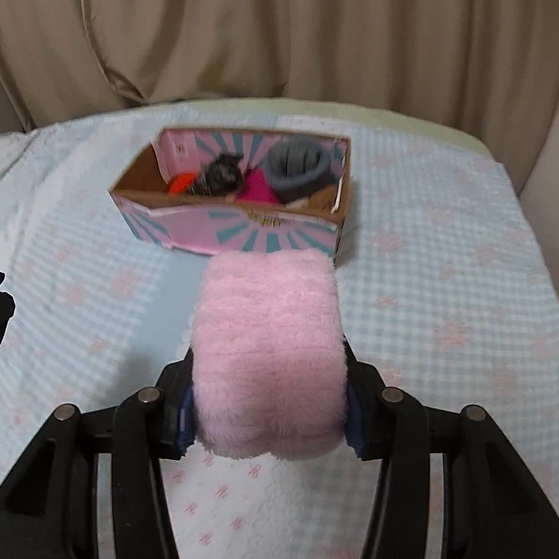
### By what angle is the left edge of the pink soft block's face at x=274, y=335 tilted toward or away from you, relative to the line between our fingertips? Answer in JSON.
{"direction": "away", "degrees": 4}

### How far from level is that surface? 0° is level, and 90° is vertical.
5 deg.

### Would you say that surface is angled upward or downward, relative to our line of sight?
Up.

